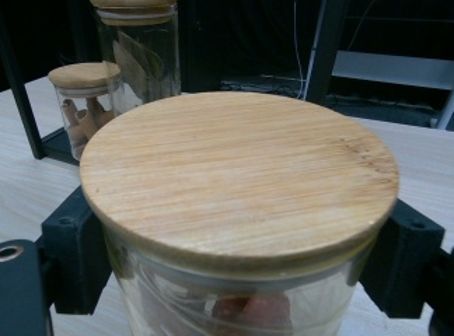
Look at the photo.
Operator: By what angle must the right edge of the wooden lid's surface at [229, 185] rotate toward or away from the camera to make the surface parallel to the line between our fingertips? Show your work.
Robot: Normal (right, down, forward): (0.04, -0.81, -0.59)
Line between the fingertips: (1.00, 0.01, 0.10)
Result: Turn it away from the camera by 1°.
